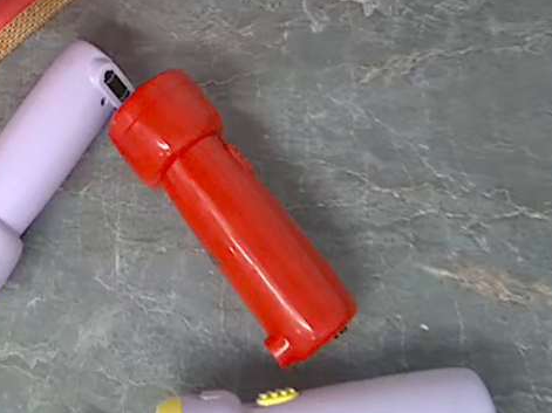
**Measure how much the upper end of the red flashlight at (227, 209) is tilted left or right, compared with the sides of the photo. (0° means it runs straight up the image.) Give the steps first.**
Ends: upper (133, 91); lower (331, 340)
Result: 39 degrees left

